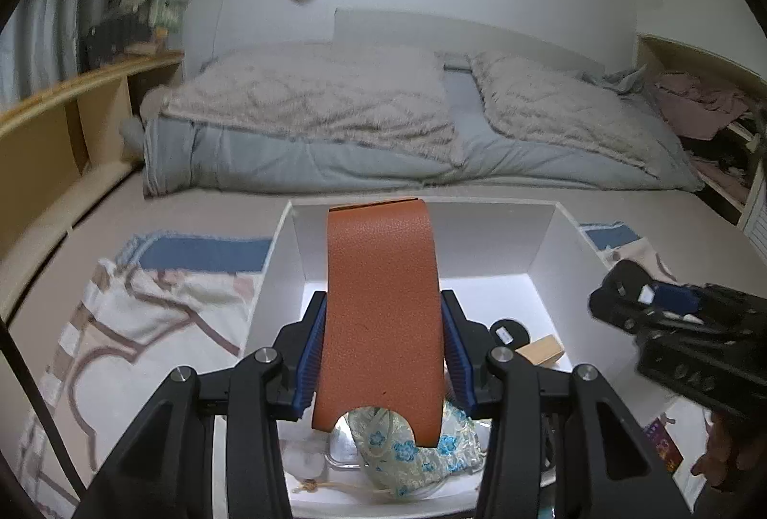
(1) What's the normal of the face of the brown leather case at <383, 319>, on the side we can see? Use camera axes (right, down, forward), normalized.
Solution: x=-0.01, y=-0.33, z=-0.94
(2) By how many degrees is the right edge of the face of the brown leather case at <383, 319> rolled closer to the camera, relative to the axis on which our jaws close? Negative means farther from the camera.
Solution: 2
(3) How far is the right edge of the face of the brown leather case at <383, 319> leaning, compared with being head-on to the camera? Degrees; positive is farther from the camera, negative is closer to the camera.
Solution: 0
